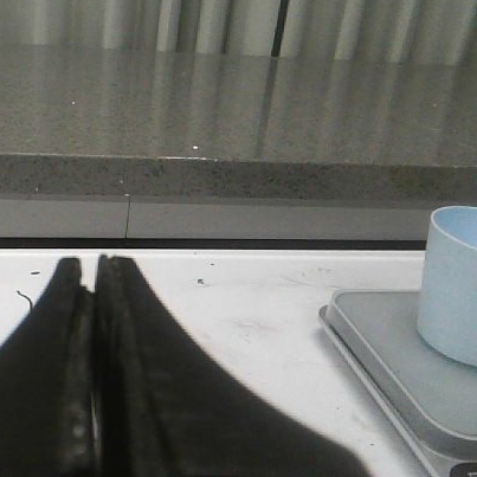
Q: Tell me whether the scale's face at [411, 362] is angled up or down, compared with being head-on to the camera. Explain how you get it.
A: Normal (right, down, forward): [0.13, -0.88, -0.45]
Result: up
